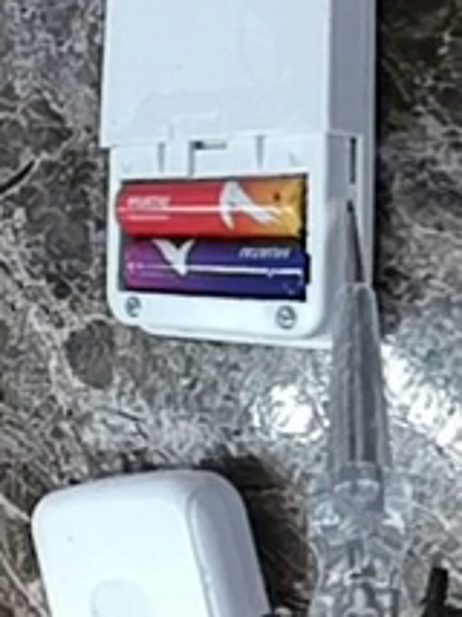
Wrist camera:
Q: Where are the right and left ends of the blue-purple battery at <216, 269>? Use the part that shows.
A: <308, 274> and <124, 263>
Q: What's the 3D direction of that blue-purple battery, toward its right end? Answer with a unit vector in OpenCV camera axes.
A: [0.79, 0.07, -0.61]
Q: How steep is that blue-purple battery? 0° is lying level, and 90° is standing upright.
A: 2°.
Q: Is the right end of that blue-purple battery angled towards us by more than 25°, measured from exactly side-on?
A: Yes.
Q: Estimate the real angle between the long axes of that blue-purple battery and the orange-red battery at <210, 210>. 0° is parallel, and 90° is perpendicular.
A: 0°.
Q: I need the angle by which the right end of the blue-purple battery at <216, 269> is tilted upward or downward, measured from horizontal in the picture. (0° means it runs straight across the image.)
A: Downward by 4°.
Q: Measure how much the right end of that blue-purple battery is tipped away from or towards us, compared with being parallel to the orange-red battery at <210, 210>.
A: 0°.
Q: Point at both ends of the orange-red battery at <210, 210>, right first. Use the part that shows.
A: <304, 211> and <116, 208>
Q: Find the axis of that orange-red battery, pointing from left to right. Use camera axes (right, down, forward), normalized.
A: [0.78, 0.06, -0.62]
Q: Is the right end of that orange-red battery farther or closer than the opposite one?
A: Closer.
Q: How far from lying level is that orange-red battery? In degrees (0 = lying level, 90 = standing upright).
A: 2°.
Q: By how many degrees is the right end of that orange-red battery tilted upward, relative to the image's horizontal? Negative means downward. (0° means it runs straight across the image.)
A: -1
